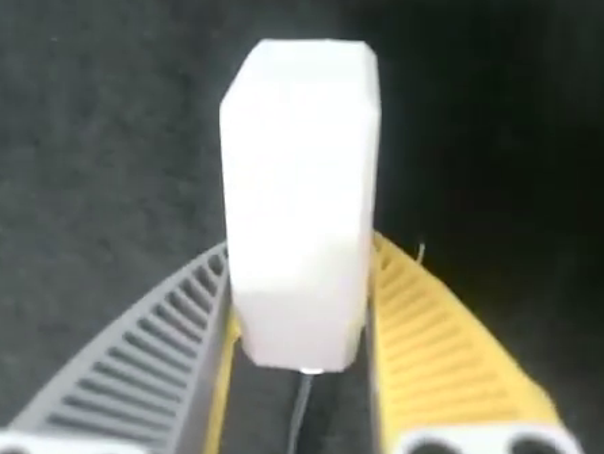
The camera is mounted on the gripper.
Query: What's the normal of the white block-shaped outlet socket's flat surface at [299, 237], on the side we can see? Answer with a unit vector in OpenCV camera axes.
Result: x=-0.12, y=0.56, z=-0.82
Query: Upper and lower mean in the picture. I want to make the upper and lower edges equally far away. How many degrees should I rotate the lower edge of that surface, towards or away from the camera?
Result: turn it towards the camera by 36°
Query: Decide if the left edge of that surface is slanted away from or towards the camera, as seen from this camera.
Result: away
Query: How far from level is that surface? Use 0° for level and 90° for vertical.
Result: 23°
